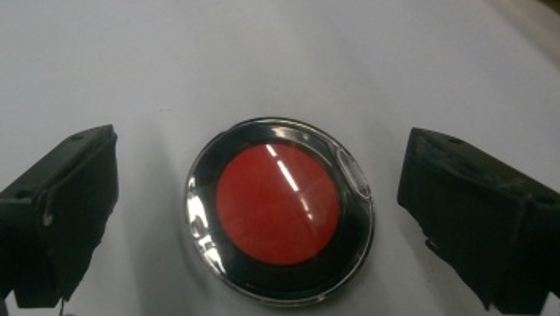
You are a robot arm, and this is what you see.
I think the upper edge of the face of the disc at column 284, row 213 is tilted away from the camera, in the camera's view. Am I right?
Yes
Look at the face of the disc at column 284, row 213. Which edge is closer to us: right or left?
Left
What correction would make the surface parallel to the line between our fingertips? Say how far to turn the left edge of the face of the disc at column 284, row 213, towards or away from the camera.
Turn it towards the camera by 1 degree
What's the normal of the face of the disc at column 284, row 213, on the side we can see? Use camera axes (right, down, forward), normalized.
[0.13, -0.39, -0.91]
